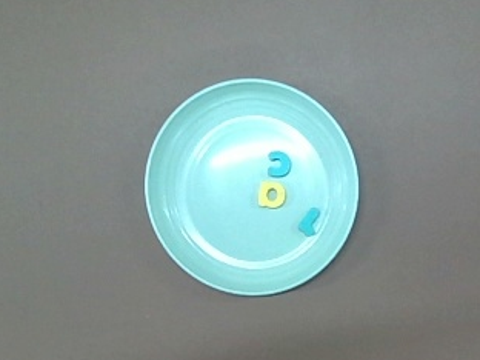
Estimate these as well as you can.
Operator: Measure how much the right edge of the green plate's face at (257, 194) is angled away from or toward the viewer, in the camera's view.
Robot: 5° toward
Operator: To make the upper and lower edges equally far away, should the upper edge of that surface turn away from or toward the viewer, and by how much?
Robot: turn it 1° toward the viewer
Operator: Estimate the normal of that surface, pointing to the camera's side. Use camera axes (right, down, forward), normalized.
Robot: (-0.12, -0.03, -0.99)
